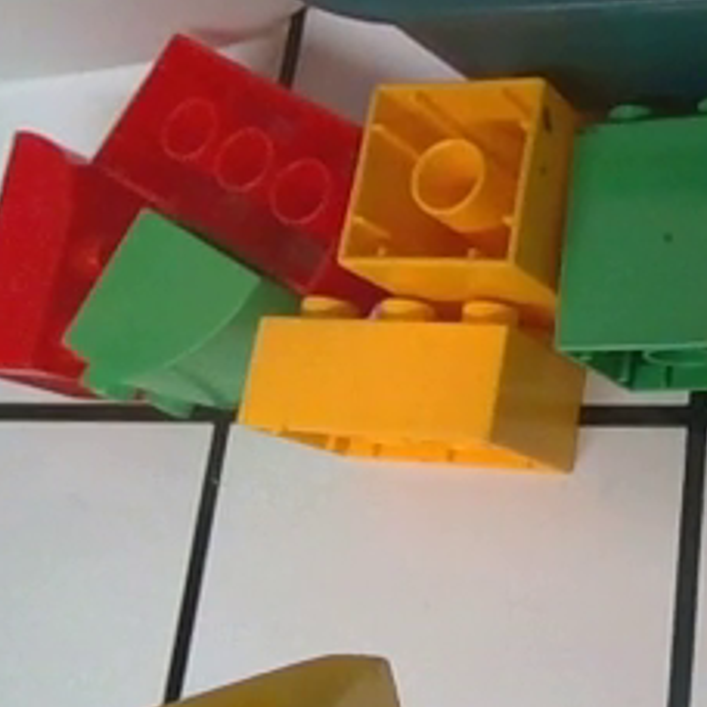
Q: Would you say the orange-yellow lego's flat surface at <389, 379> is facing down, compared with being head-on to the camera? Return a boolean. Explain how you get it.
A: Normal (right, down, forward): [-0.55, -0.20, -0.81]
Result: false
